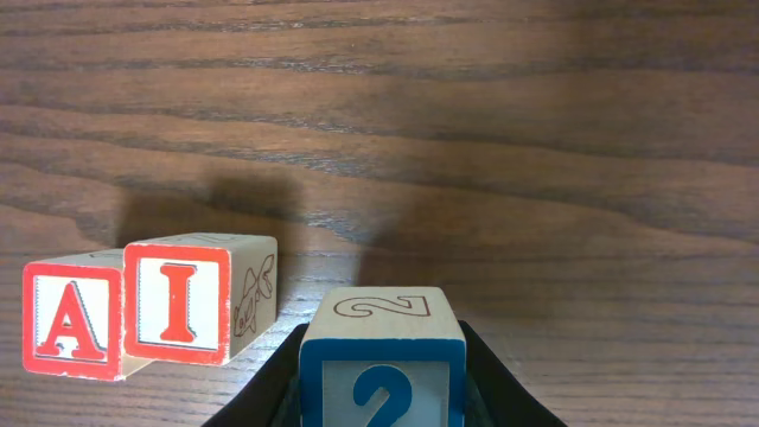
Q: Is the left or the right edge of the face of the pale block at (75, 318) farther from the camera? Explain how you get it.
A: Normal (right, down, forward): (-0.13, 0.03, -0.99)
Result: The left edge.
